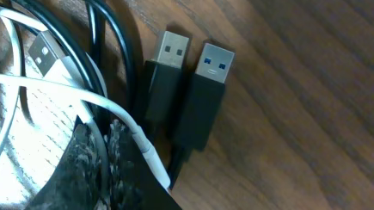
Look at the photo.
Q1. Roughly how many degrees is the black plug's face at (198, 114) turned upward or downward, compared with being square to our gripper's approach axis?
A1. 24° up

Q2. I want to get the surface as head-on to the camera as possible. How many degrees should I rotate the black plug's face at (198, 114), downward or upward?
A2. Turn it 13° up

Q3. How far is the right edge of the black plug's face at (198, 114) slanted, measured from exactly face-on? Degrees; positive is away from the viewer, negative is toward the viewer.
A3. 17

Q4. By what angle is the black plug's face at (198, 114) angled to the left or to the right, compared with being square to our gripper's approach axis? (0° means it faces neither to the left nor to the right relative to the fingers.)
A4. 3° left

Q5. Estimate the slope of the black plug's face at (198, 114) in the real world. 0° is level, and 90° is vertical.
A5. 2°

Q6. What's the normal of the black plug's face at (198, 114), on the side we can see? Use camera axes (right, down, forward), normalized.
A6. (0.26, 0.18, -0.95)

